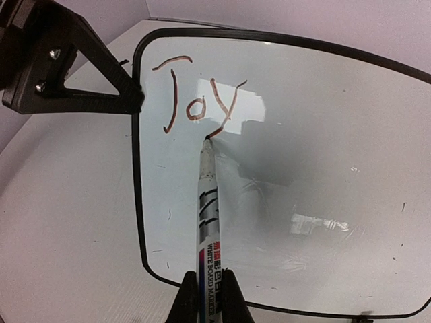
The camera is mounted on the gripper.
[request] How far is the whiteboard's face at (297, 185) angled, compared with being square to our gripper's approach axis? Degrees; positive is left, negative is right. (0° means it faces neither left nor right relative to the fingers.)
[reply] 16
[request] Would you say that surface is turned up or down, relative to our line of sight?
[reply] down
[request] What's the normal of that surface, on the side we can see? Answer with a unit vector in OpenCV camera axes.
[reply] x=-0.25, y=0.34, z=-0.90
